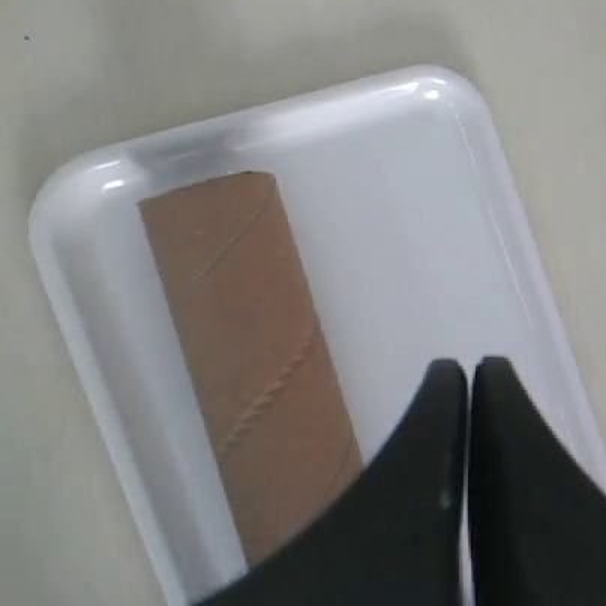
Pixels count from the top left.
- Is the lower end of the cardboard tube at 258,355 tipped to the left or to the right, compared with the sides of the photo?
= to the right
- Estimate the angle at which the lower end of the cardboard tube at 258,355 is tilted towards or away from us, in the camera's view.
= away from us by 6 degrees
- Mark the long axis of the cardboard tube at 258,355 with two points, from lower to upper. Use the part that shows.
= 316,536 and 203,182
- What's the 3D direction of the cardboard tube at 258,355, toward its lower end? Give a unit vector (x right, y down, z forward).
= x=0.31, y=0.95, z=0.05
